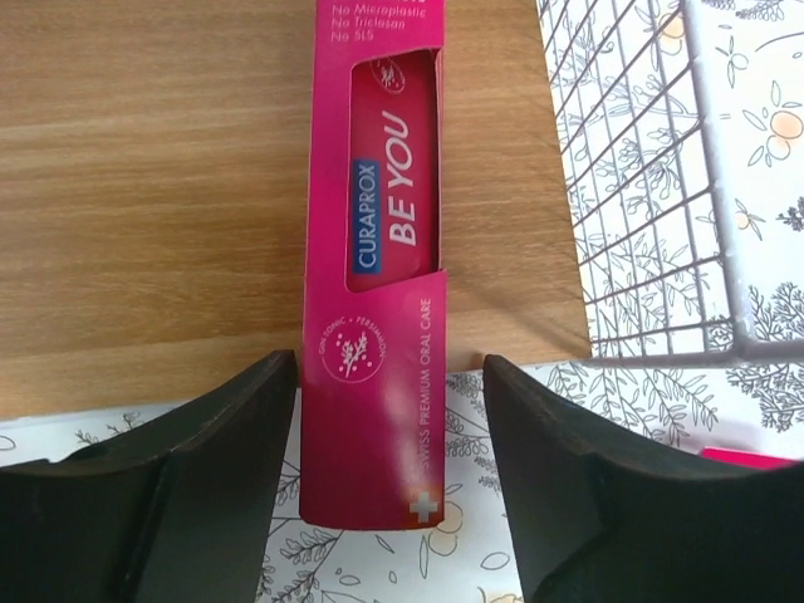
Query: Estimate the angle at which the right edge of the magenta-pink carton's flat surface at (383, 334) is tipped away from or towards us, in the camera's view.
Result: Away by 3°
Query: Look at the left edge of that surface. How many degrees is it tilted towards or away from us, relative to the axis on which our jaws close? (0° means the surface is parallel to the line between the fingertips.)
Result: Towards by 4°
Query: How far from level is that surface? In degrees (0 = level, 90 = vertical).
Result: 2°
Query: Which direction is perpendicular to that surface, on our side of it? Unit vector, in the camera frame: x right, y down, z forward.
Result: (0.08, -0.11, -0.99)
